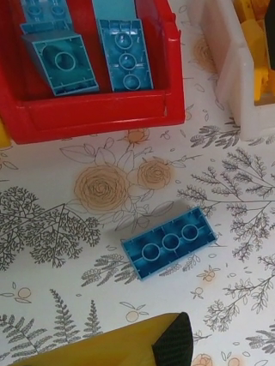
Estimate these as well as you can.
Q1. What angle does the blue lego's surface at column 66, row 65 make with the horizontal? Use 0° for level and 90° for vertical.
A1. 49°

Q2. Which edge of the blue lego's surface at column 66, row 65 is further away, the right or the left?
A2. The right edge

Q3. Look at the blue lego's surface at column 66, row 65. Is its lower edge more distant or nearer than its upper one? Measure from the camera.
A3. More distant

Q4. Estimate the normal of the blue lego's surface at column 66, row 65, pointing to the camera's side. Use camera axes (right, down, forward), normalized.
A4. [0.39, 0.39, -0.84]

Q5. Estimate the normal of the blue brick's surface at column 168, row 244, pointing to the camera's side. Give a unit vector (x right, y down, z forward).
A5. [-0.01, -0.31, -0.95]

